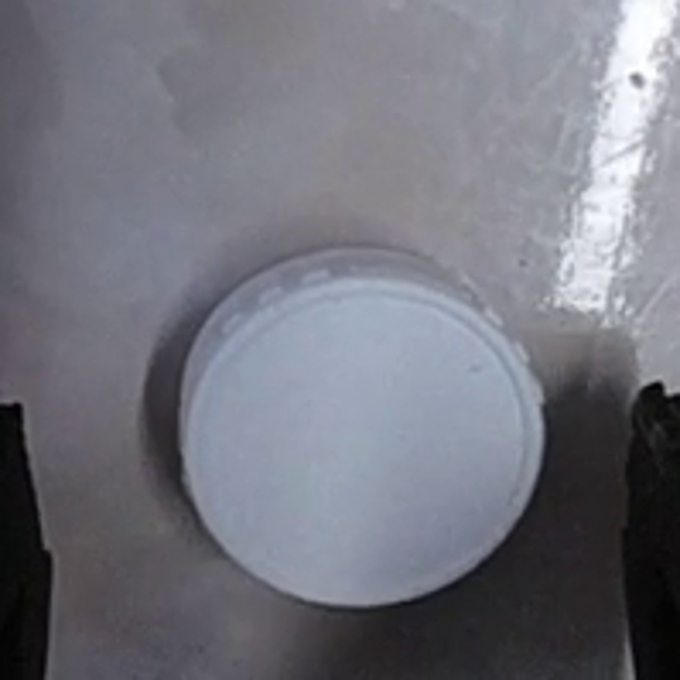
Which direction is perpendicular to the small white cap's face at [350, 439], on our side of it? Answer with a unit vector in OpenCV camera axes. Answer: [0.09, 0.23, -0.97]
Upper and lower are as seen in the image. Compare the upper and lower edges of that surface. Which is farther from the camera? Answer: Lower
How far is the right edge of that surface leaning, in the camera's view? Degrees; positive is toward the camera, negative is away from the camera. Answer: -6
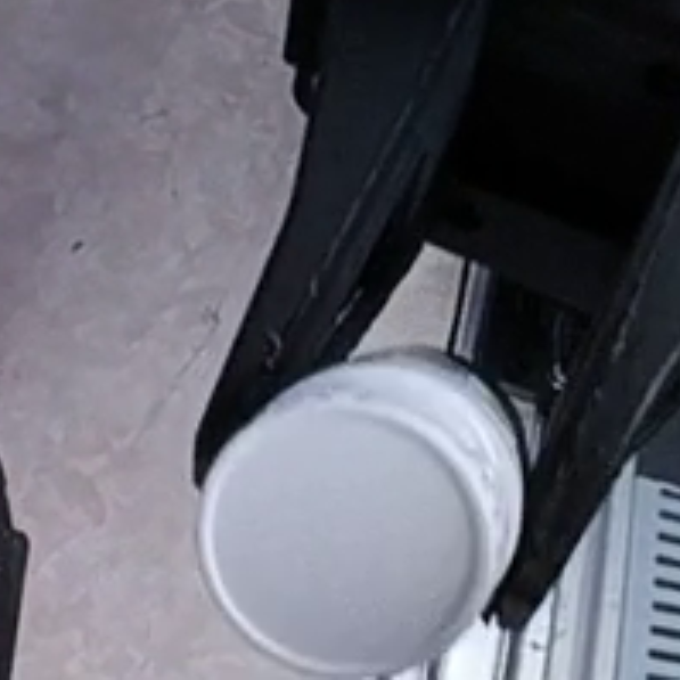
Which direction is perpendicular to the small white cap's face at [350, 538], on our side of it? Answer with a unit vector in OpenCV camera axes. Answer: [-0.15, 0.04, -0.99]
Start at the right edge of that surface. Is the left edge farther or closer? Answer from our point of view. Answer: Farther
